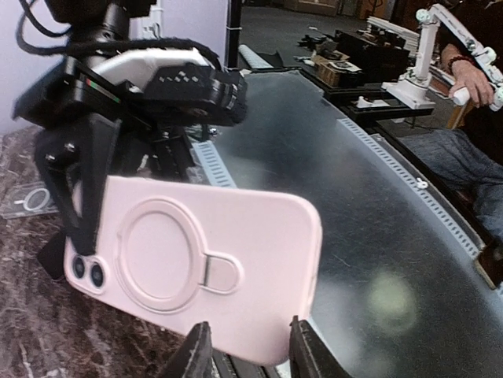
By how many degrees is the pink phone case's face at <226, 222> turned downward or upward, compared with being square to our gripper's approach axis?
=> 33 degrees up.
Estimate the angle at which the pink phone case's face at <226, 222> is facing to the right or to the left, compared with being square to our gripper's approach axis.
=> 25 degrees left.
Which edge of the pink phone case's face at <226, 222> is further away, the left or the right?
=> Left.
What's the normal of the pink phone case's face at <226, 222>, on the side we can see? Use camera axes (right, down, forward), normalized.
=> x=-0.36, y=-0.14, z=-0.92
